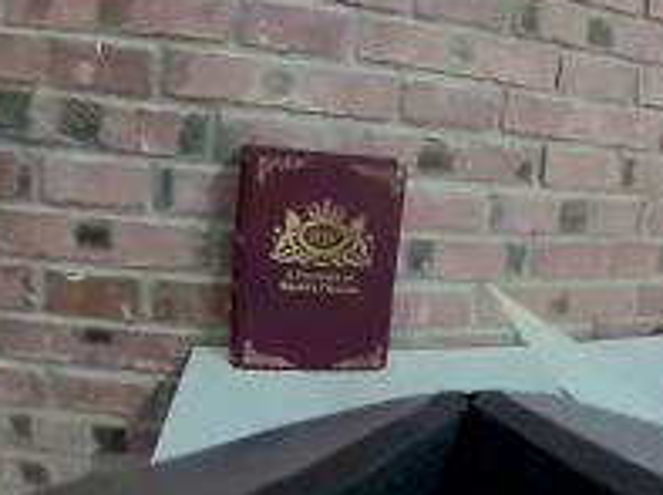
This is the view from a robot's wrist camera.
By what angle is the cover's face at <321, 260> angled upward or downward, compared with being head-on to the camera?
Down by 16 degrees
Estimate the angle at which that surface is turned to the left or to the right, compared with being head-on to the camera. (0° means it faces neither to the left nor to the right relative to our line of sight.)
Right by 3 degrees
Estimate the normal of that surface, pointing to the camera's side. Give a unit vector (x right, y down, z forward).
[0.07, 0.26, -0.96]
